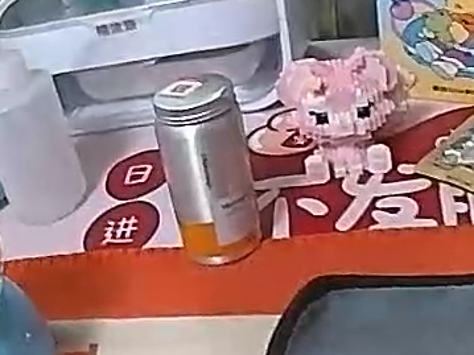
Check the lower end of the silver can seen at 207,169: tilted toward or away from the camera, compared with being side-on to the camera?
away from the camera
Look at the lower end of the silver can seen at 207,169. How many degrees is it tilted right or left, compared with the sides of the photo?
13 degrees right
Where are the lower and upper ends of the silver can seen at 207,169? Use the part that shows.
228,261 and 187,78
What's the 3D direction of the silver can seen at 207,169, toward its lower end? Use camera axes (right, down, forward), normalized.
[0.19, 0.87, 0.45]
